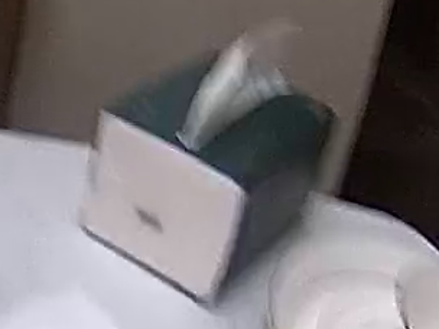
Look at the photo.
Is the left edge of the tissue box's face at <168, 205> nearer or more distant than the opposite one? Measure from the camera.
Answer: More distant.
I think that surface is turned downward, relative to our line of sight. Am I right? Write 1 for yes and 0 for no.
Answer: 1
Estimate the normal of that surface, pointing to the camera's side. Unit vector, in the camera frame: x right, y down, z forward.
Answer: x=-0.43, y=0.31, z=-0.84
